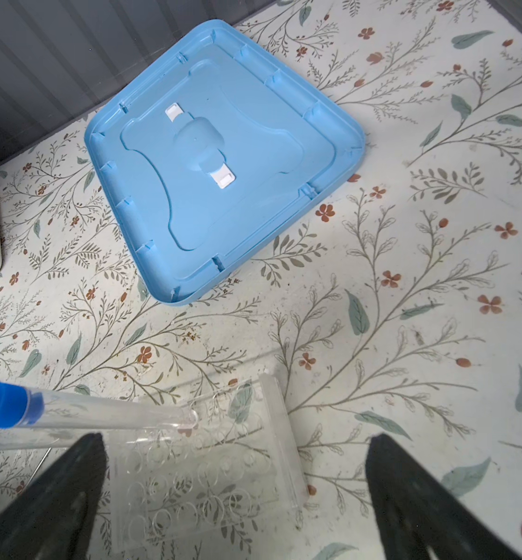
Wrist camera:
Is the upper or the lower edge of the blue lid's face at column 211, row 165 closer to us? the lower edge
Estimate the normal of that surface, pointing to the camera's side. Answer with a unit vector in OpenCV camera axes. [-0.29, -0.35, -0.89]
